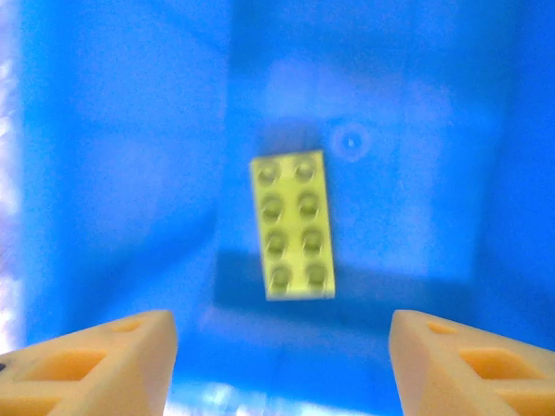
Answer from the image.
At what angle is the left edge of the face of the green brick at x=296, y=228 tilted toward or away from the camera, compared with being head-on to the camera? 10 degrees away
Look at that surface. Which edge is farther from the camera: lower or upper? Lower
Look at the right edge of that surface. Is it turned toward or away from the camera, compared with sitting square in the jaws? Toward
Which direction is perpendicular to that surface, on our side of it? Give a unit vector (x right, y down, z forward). [-0.21, 0.20, -0.96]
